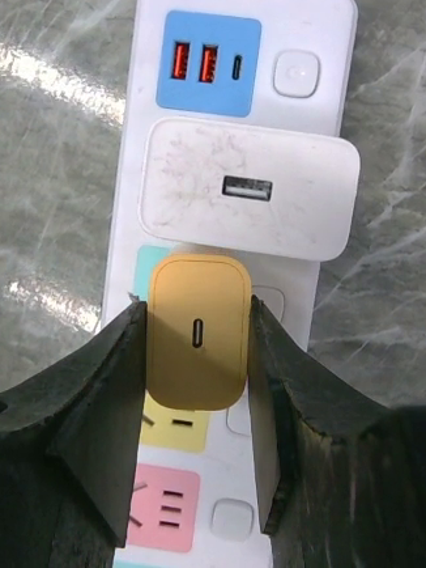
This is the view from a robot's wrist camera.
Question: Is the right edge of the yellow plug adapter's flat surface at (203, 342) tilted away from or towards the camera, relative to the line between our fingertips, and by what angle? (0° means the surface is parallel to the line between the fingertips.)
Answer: 0°

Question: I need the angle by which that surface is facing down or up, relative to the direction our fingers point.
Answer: up by 44°

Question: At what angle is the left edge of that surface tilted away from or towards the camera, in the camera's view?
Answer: away by 2°

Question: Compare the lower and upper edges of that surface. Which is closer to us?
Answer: upper

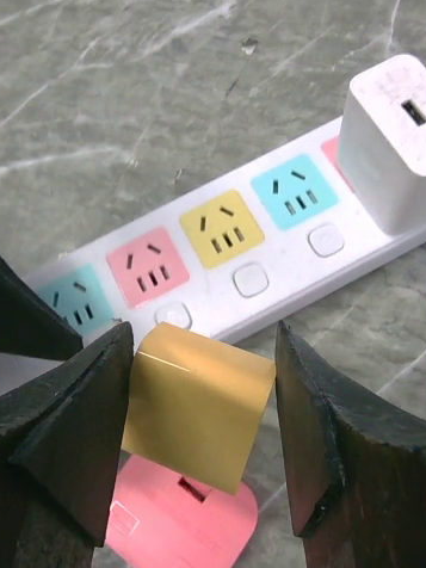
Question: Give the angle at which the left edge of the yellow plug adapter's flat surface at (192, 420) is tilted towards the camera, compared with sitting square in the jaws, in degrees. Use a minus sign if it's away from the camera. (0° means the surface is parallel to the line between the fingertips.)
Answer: -14

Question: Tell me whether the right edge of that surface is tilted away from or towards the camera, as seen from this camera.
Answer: towards

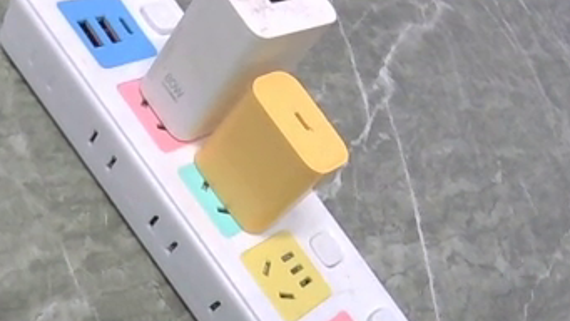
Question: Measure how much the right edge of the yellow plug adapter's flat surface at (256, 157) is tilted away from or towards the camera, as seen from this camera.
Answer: towards by 36°

